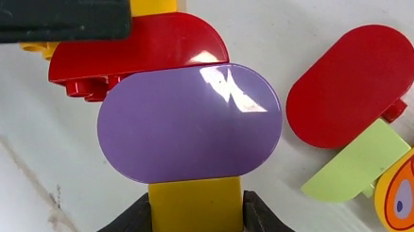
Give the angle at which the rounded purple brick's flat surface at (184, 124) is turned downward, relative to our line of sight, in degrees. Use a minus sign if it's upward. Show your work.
Normal (right, down, forward): (-0.08, -0.04, -1.00)
Result: -1

